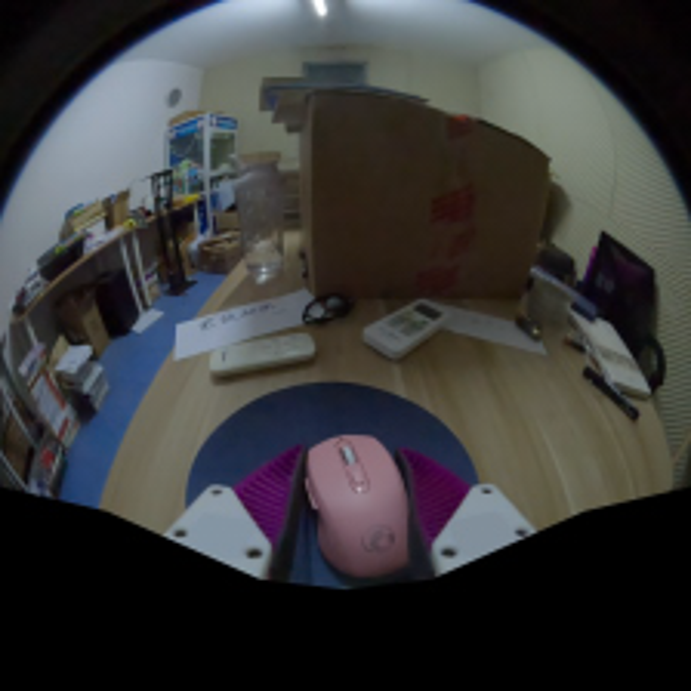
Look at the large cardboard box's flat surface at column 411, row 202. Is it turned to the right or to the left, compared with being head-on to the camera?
right
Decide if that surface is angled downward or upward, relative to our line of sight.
down
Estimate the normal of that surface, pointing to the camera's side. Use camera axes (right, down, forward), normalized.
(0.14, 0.61, -0.78)
